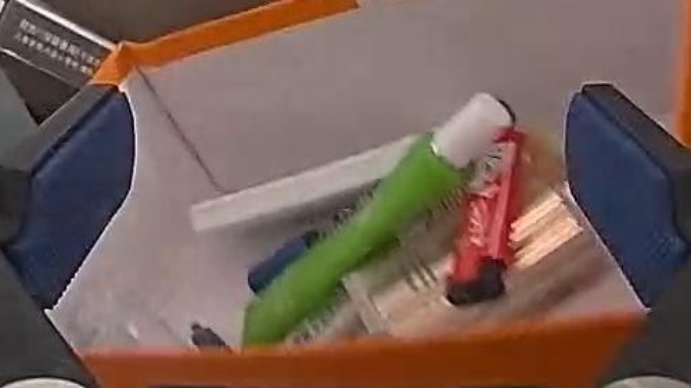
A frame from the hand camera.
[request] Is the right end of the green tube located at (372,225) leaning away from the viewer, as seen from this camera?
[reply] no
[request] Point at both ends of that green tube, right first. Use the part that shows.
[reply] (502,104) and (239,340)
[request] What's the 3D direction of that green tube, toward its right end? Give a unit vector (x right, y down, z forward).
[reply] (0.72, -0.67, -0.20)
